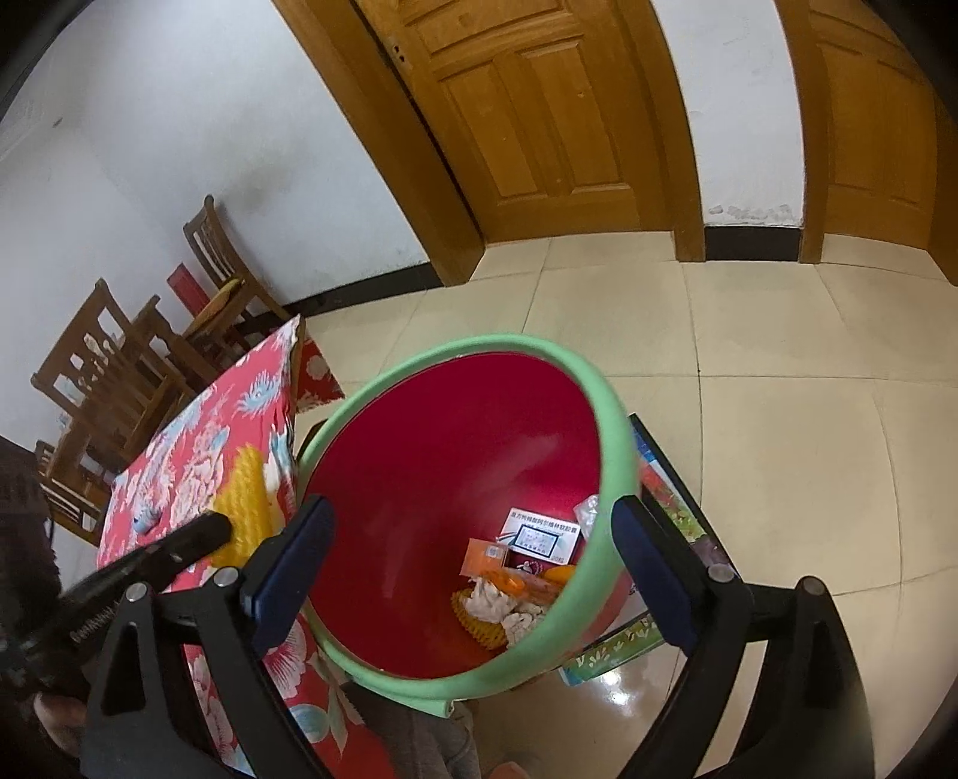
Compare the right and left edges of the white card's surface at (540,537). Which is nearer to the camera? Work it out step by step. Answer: Normal (right, down, forward): x=-0.41, y=-0.61, z=-0.68
Result: the right edge
